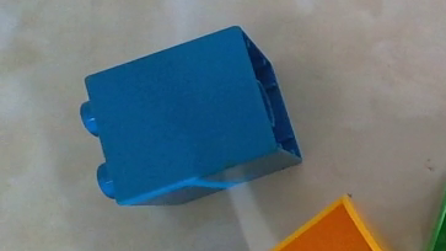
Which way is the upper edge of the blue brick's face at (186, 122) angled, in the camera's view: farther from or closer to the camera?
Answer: farther
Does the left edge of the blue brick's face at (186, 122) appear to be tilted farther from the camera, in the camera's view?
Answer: yes
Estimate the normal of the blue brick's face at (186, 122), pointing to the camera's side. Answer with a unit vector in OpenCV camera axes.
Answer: x=-0.34, y=-0.18, z=-0.93
